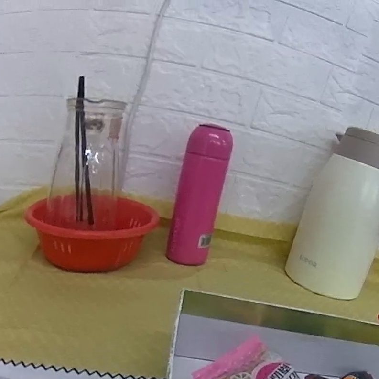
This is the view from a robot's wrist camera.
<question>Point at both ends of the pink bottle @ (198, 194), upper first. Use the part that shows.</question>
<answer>(213, 124) and (186, 264)</answer>
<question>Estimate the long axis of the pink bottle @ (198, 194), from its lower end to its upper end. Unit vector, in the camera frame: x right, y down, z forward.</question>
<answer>[0.17, -0.97, -0.16]</answer>
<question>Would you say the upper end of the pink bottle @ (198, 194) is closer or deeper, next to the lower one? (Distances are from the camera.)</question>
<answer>Closer.</answer>
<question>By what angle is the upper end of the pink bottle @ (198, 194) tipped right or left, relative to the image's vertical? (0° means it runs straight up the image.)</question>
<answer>Right by 11 deg.</answer>
